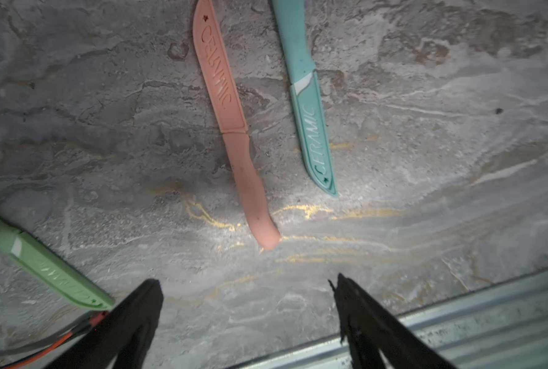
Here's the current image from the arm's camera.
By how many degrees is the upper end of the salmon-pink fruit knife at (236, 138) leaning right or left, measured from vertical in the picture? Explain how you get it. Ends: upper (196, 1); lower (268, 250)
Result: left by 16 deg
